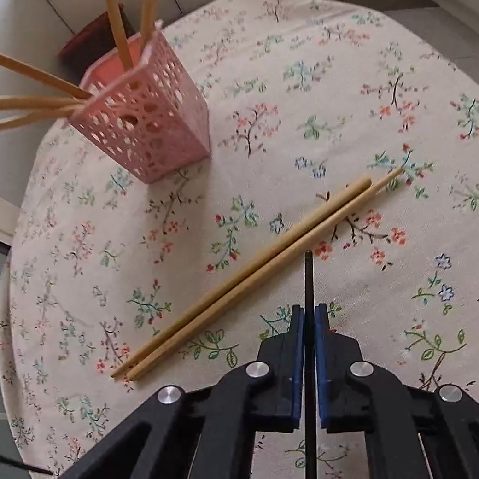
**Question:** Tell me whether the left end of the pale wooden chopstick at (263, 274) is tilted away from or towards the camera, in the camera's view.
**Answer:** away from the camera

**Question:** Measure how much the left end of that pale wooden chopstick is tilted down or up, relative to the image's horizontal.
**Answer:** 38 degrees down

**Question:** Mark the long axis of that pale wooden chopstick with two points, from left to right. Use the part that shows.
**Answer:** (127, 379) and (401, 168)

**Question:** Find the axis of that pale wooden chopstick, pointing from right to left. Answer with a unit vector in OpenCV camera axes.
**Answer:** x=-0.79, y=0.61, z=0.11

